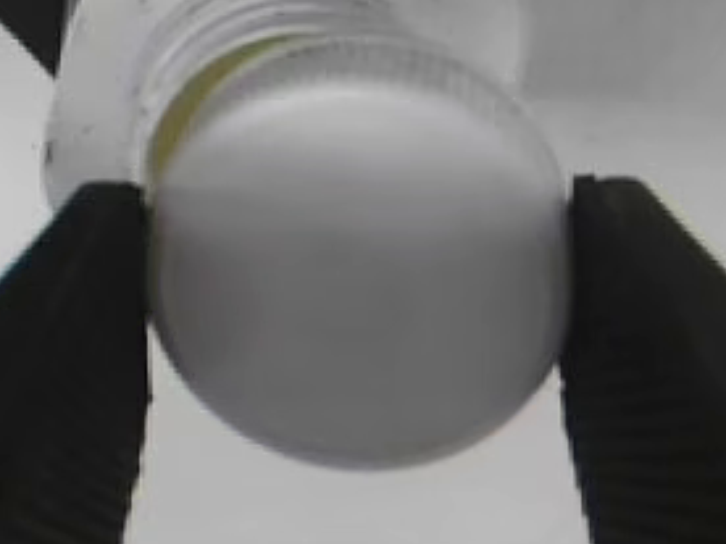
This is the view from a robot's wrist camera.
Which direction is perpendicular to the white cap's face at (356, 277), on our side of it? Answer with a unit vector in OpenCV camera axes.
(-0.05, 0.39, -0.92)
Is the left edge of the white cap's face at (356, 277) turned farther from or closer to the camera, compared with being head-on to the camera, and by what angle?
3 degrees farther
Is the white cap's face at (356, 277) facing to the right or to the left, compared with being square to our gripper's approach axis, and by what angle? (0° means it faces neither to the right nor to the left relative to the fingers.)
4 degrees left
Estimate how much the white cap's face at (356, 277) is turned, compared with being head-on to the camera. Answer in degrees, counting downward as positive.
23
